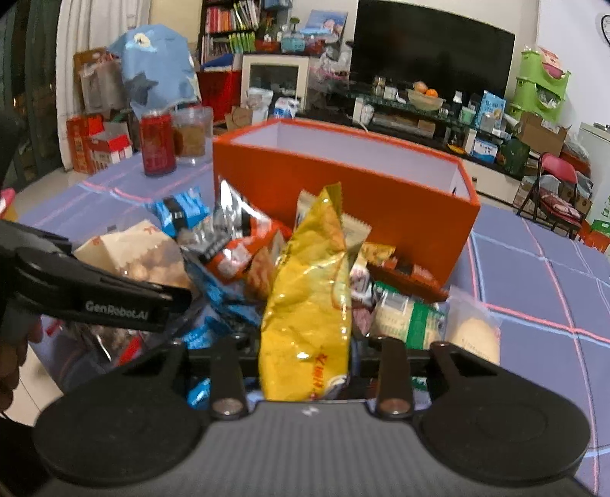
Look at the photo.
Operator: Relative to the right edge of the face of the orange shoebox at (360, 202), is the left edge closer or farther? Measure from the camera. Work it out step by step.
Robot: Normal (right, down, forward): x=-0.36, y=0.53, z=-0.77
Result: Farther.
